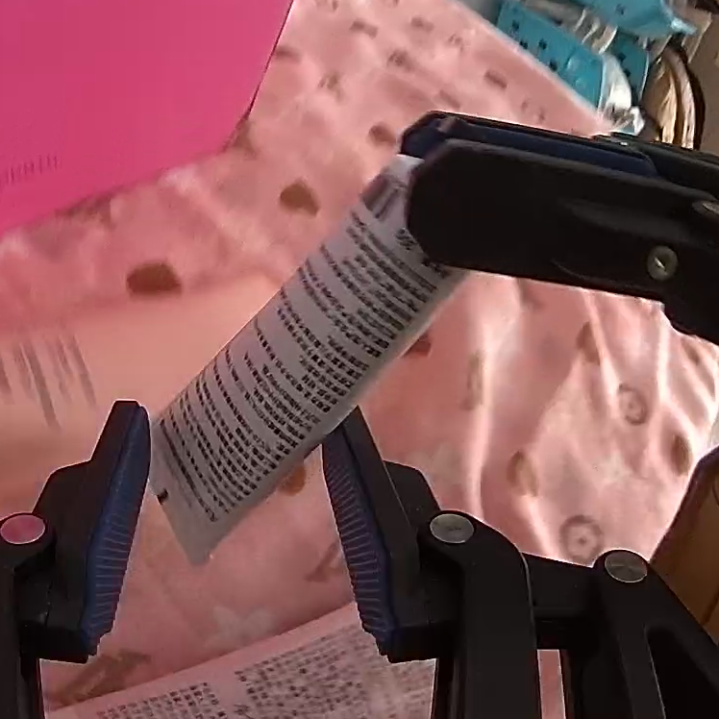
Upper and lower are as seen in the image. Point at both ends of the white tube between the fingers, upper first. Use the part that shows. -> <448, 181> and <153, 530>
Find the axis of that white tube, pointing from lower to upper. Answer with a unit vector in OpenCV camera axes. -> (0.61, -0.68, -0.40)
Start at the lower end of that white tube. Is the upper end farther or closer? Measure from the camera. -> Closer.
